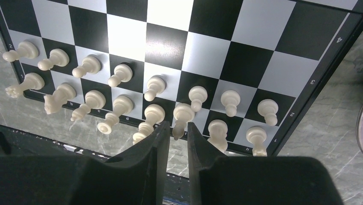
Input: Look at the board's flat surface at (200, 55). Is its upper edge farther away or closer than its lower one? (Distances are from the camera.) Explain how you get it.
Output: Normal (right, down, forward): [-0.19, 0.54, -0.82]
Result: closer
